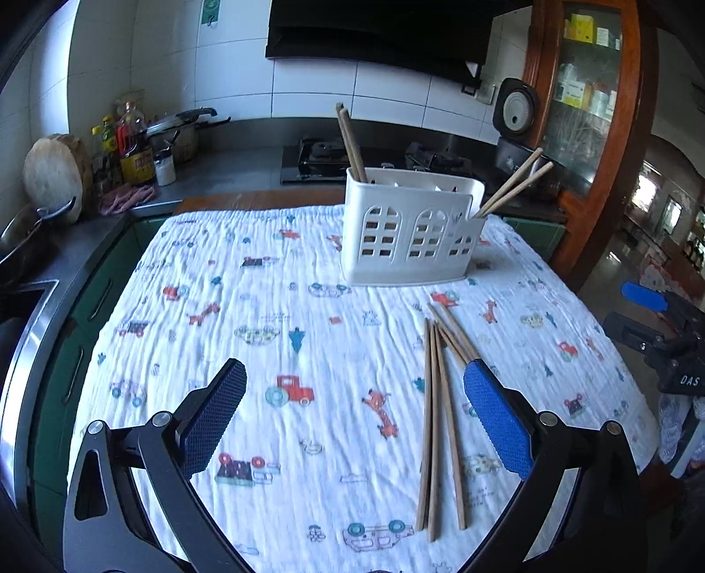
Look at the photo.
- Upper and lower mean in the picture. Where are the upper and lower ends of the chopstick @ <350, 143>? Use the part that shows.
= <339, 102> and <361, 184>
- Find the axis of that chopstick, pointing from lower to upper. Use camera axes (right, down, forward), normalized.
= [-0.21, -0.43, -0.88]
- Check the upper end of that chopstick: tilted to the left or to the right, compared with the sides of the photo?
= to the left
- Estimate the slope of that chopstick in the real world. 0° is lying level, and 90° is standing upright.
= 61°
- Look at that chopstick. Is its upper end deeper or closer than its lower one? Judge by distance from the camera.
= closer
